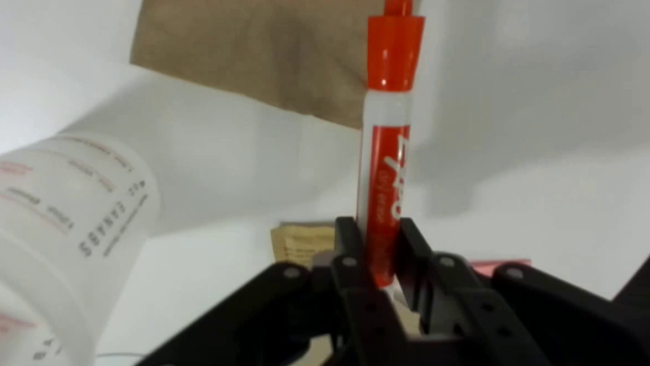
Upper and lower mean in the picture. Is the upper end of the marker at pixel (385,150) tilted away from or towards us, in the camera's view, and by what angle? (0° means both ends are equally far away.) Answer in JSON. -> {"direction": "towards", "degrees": 16}
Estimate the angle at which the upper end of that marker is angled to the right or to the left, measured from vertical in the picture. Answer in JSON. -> {"direction": "right", "degrees": 5}
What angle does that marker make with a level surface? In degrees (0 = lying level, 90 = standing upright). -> 6 deg
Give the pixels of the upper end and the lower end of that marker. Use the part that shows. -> (397,0) and (373,286)
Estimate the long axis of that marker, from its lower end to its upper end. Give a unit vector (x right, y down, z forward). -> (0.03, -0.95, -0.32)
